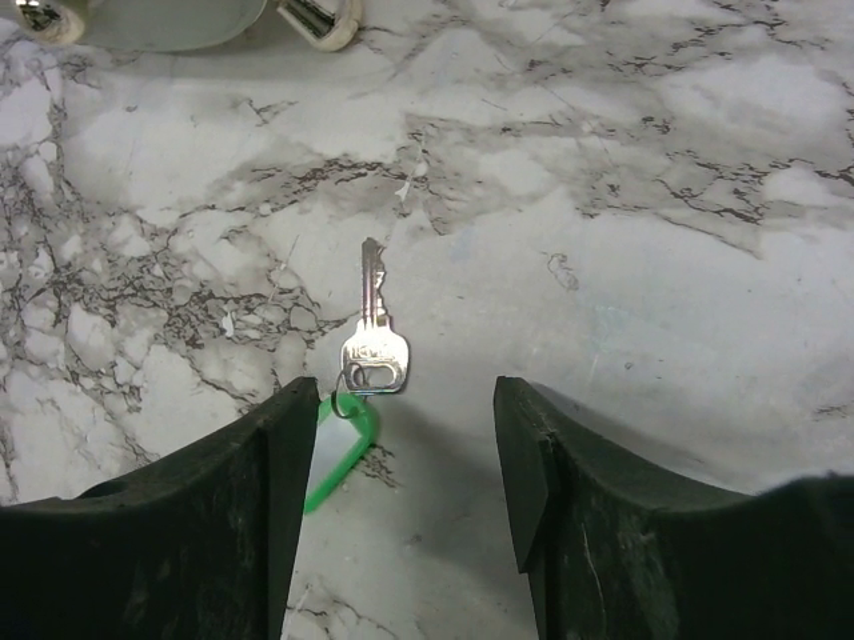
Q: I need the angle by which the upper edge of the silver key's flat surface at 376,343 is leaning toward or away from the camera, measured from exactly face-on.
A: 6° away
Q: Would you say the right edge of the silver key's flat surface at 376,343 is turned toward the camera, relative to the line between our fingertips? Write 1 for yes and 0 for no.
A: 1
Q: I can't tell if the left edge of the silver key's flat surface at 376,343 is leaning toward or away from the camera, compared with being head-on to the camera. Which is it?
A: Away
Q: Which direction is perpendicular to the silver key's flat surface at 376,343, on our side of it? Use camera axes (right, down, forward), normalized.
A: [-0.41, -0.14, -0.90]
